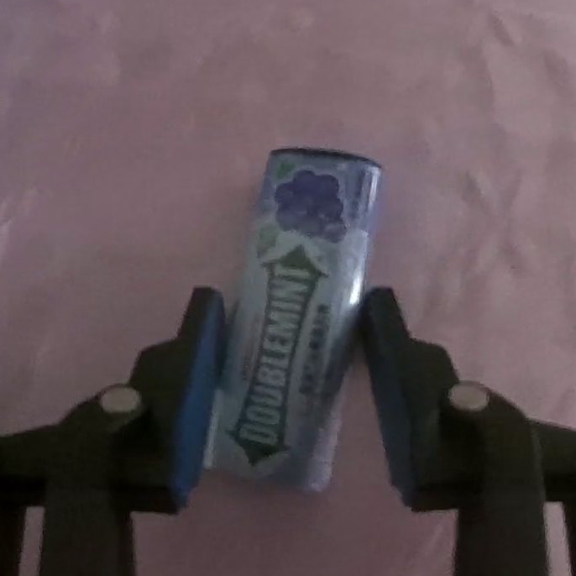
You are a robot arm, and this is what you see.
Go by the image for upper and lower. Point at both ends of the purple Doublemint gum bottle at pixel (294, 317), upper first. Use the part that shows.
(323, 149) and (262, 483)
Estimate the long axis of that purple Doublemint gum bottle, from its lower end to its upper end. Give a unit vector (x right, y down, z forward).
(0.18, -0.98, 0.02)
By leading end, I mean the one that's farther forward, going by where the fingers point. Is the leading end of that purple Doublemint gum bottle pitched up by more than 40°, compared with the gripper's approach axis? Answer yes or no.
yes
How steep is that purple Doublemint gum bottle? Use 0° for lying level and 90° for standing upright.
6°
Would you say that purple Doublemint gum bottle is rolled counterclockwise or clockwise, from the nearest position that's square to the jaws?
clockwise
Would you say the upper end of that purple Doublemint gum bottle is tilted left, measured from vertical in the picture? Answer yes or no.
no
